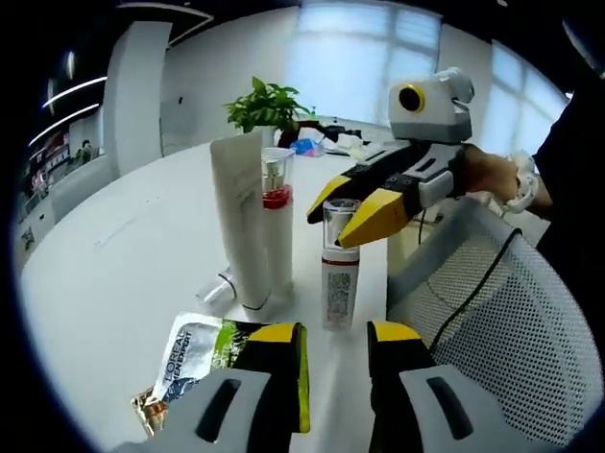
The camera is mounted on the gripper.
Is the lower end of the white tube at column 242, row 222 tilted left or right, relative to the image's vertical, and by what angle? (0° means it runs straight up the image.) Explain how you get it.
Ends: lower column 261, row 308; upper column 234, row 134
Result: Right by 9°

